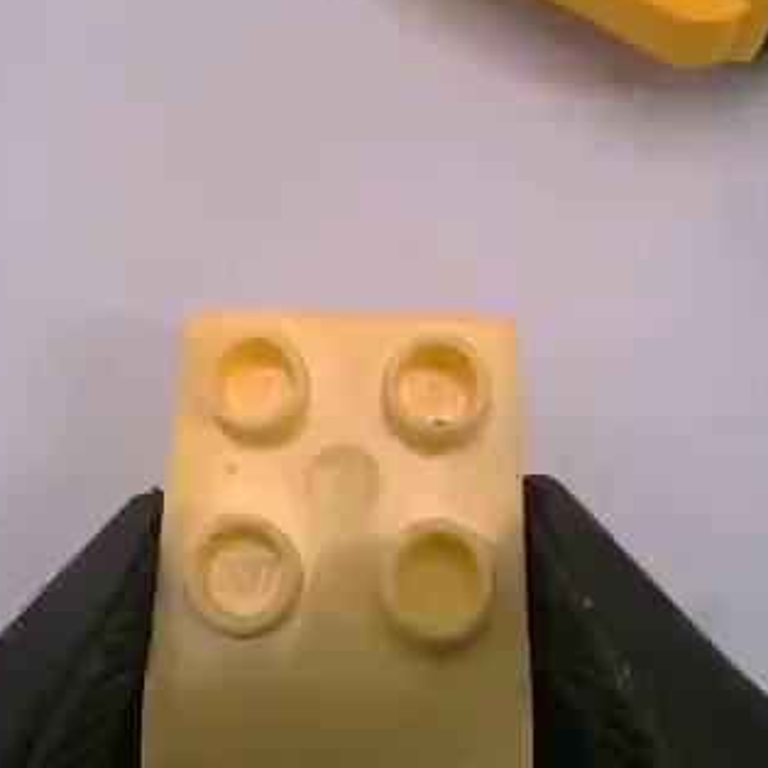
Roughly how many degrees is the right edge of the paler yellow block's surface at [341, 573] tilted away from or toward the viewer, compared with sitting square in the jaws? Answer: 2 degrees toward the viewer
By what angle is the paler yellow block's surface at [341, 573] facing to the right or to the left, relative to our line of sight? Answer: 2 degrees to the left
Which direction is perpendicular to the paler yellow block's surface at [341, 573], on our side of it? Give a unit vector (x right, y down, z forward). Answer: x=0.00, y=-0.19, z=-0.98
